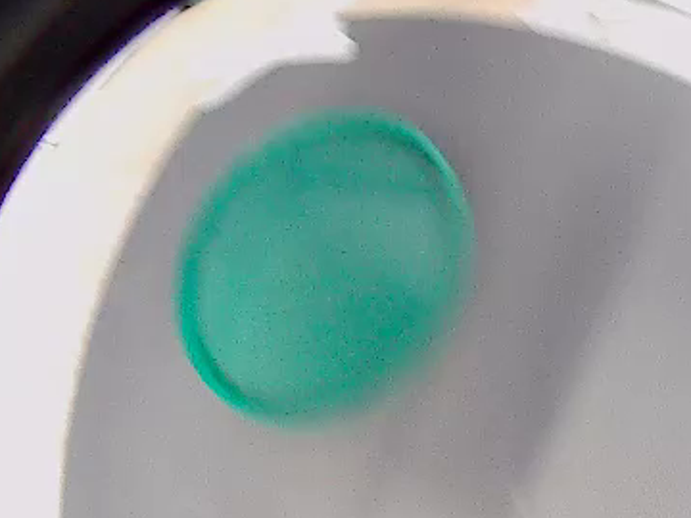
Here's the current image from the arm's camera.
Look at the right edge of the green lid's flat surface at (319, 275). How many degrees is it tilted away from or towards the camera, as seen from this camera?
23 degrees towards the camera
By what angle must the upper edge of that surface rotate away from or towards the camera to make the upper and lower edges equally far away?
turn it 16 degrees towards the camera
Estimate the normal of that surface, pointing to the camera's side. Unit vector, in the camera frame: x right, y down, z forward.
x=-0.34, y=-0.29, z=-0.90
